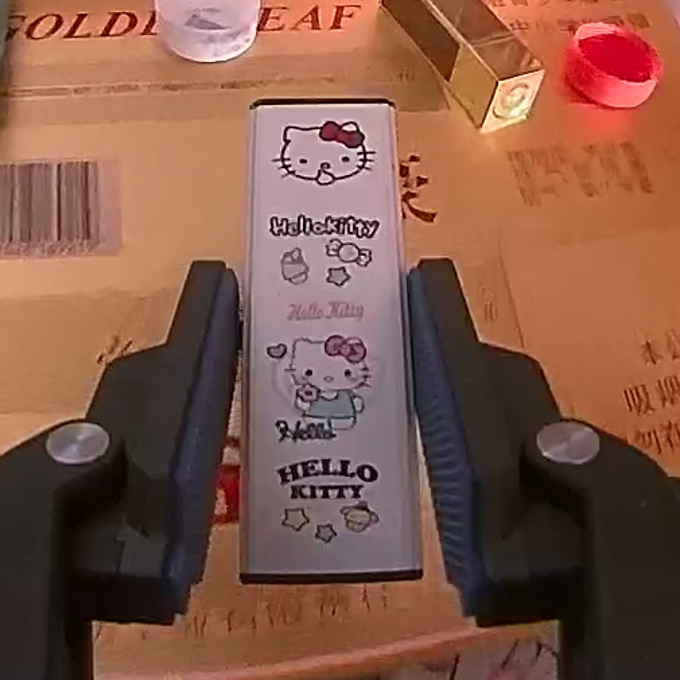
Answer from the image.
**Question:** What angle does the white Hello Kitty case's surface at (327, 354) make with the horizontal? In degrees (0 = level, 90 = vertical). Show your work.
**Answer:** Normal (right, down, forward): [0.07, -0.28, -0.96]
Up: [0.18, -0.42, -0.89]
Result: 11°

